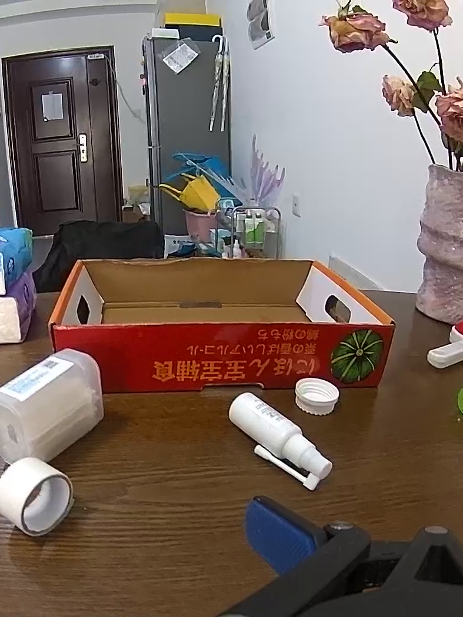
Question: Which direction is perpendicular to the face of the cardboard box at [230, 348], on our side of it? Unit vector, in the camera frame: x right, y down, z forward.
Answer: (0.20, 0.41, -0.89)

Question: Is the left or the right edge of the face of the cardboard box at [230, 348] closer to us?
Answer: The left edge

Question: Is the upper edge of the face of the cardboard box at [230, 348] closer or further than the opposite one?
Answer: Closer

